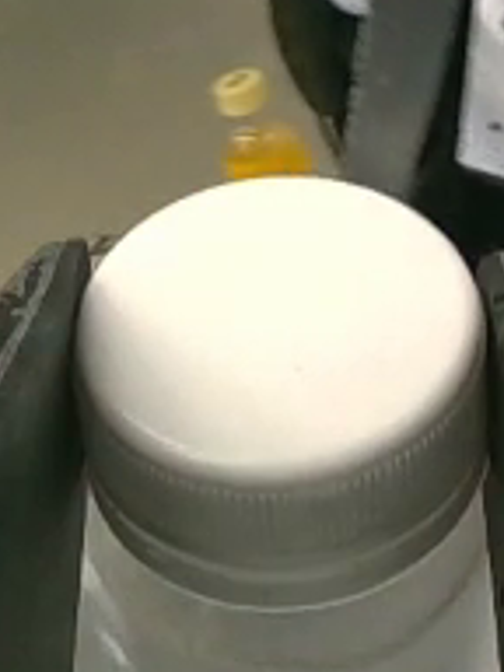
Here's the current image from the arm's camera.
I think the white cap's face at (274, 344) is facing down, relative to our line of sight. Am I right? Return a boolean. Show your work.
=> Normal (right, down, forward): (-0.03, -0.64, -0.77)
Result: false
